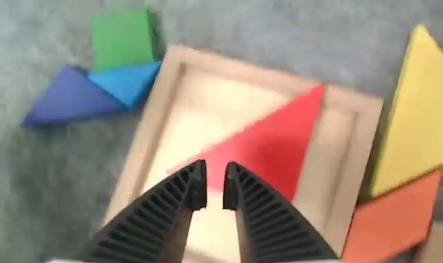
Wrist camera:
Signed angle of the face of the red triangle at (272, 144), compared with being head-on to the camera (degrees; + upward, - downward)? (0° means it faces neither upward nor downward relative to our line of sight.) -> 1
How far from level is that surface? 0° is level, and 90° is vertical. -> 4 degrees
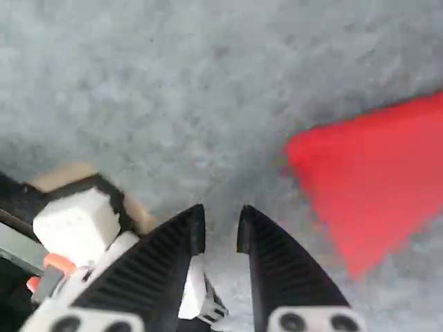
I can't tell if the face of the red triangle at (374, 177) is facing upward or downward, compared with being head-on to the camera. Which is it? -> down
